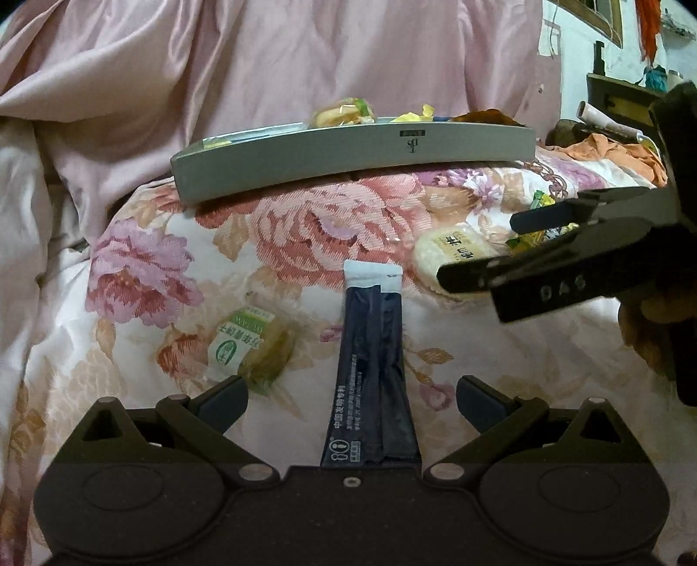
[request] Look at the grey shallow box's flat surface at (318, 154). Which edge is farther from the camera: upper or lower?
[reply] lower
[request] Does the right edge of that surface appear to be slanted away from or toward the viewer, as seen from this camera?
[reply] away
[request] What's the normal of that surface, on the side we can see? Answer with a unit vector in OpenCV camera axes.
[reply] (0.35, 0.59, -0.73)
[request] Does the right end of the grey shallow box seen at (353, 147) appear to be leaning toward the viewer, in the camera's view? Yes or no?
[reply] no
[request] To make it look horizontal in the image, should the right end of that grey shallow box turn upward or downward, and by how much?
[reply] turn it down by 5 degrees
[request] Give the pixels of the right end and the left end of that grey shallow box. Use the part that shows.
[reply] (536, 147) and (173, 180)
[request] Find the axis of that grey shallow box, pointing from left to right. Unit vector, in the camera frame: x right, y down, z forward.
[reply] (0.95, -0.21, 0.22)
